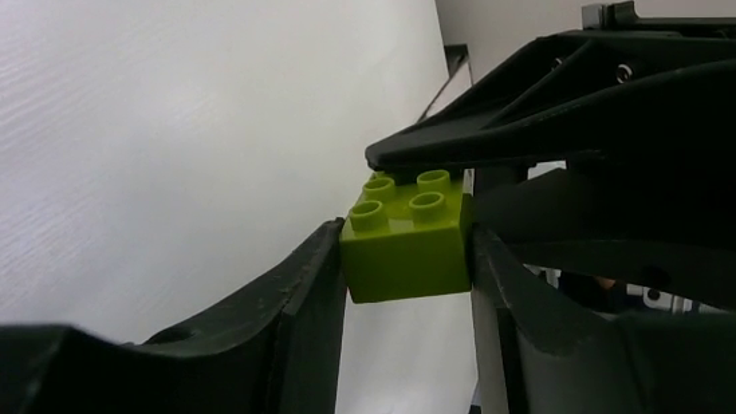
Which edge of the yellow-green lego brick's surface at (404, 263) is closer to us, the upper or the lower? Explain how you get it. Normal (right, down, forward): x=-0.17, y=0.42, z=-0.89
Result: the upper edge
